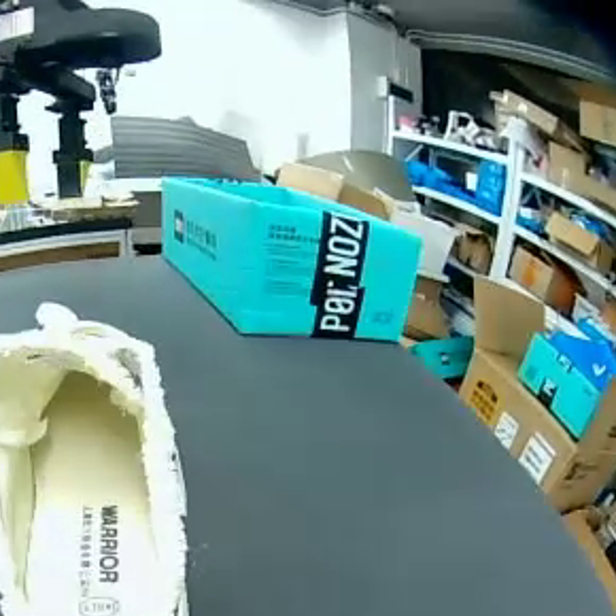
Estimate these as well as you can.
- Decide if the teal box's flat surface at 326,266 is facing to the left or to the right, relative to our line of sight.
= to the right
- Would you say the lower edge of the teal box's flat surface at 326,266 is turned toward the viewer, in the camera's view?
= nope
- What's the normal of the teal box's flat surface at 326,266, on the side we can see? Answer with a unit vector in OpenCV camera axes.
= x=0.46, y=0.37, z=-0.81
